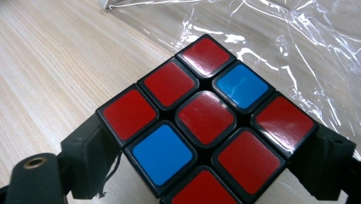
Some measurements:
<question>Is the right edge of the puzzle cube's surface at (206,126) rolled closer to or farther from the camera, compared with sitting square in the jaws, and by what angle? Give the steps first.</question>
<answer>Normal (right, down, forward): [-0.02, -0.40, -0.91]
Line between the fingertips: [1.00, 0.01, 0.01]
Result: closer by 2 degrees</answer>
